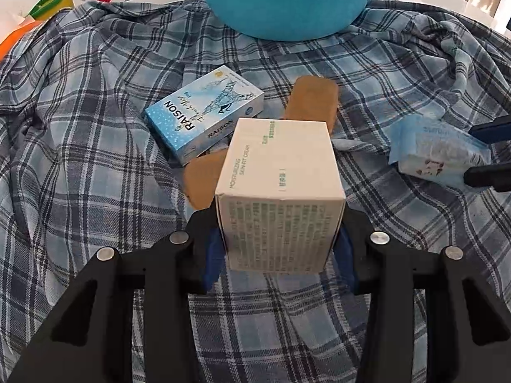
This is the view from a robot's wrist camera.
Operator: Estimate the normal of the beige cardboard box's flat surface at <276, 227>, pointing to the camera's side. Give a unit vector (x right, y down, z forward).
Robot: [-0.09, 0.67, -0.74]
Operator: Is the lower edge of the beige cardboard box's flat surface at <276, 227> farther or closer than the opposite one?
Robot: Farther.
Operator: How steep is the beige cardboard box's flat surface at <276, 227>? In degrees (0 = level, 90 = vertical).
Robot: 66 degrees.
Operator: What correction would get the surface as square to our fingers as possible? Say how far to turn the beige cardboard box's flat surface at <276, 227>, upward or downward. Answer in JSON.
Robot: {"turn": "up", "degrees": 11}
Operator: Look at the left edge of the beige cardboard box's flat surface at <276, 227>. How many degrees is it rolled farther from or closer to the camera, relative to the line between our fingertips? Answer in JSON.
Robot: {"direction": "farther", "degrees": 1}
